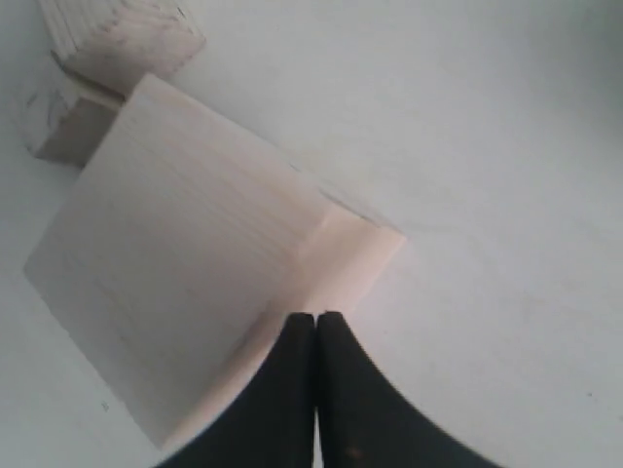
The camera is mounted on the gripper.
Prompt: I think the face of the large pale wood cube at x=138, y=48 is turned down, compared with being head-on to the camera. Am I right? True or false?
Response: True.

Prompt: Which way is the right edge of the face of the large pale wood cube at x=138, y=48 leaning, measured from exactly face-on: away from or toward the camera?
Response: Away from the camera.

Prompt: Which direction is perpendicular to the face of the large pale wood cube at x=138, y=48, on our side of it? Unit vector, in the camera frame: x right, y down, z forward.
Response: [0.48, 0.83, -0.29]

